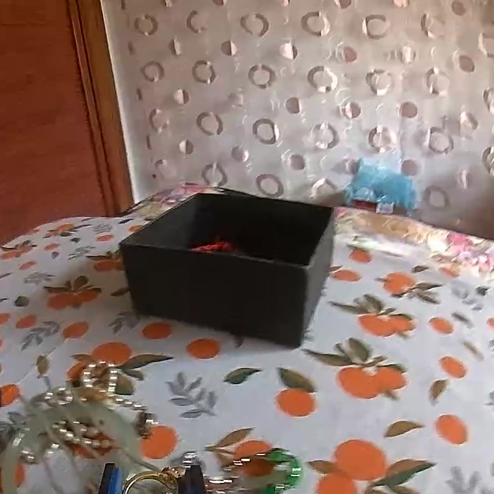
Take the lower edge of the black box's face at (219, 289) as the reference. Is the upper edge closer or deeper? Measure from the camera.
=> Closer
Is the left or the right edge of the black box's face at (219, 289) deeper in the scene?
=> Left
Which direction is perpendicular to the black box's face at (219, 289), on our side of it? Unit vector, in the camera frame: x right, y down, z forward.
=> (-0.33, 0.39, -0.86)
